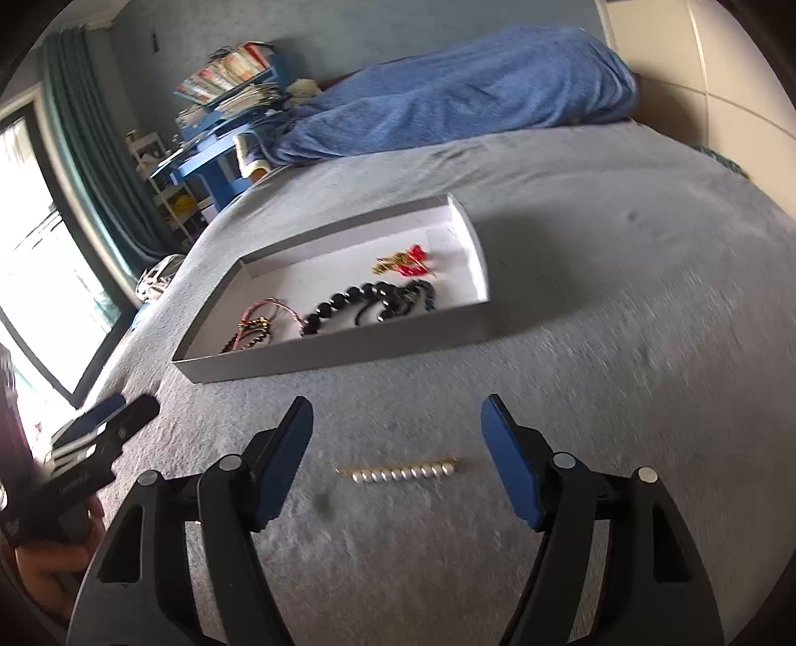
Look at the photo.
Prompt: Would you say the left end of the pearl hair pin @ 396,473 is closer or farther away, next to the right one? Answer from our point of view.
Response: farther away

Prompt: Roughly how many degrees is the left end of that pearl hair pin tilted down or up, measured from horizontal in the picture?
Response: 5 degrees down

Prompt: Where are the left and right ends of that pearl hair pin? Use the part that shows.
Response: 335,476 and 457,466

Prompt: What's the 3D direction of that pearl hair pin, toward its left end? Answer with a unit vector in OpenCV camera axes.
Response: x=-0.96, y=0.20, z=0.20

